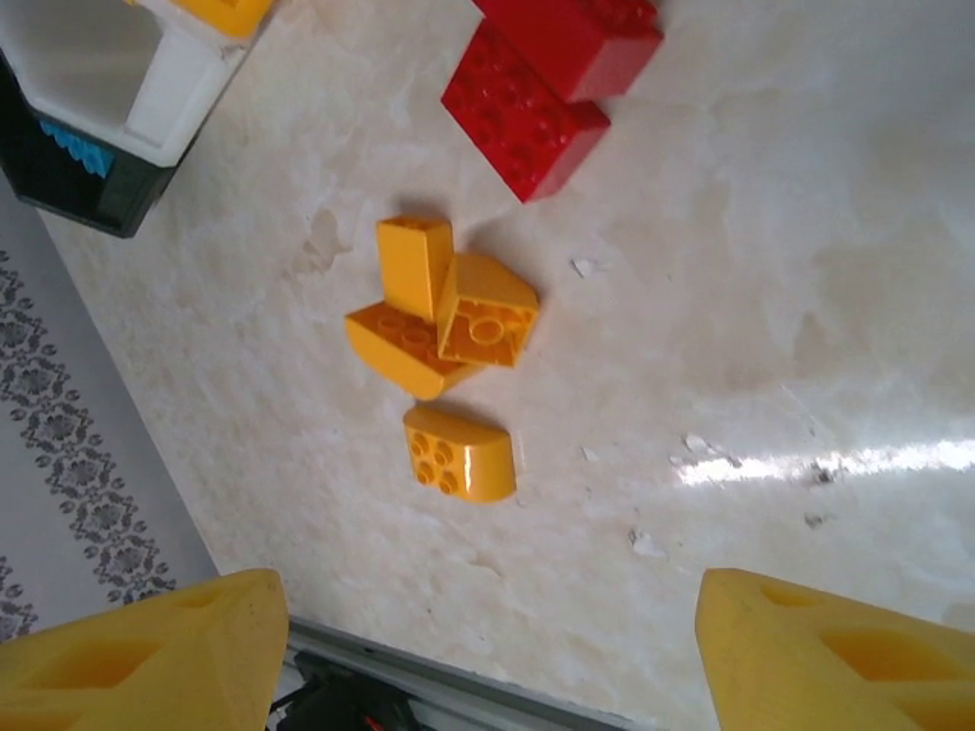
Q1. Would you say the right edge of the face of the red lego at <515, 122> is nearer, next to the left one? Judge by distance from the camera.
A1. Yes

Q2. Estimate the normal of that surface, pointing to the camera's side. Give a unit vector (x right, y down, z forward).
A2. (-0.62, 0.36, -0.69)

